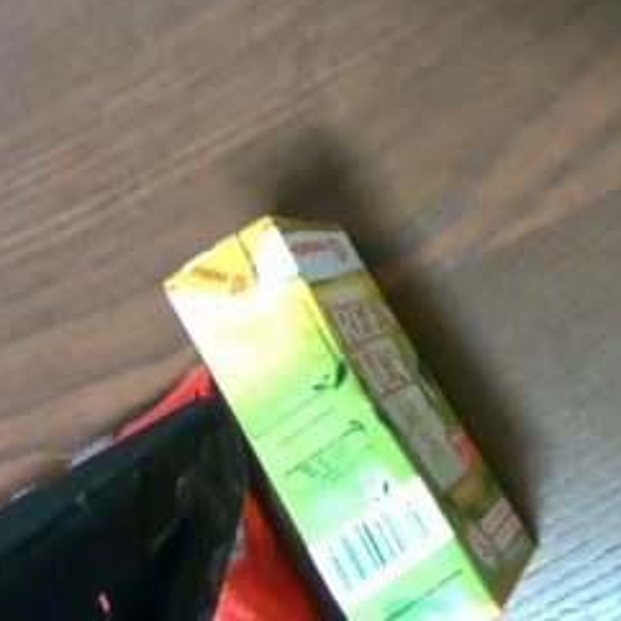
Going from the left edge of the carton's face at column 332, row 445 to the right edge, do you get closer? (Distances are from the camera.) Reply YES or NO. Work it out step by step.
Normal (right, down, forward): x=-0.42, y=0.02, z=-0.91
Result: YES
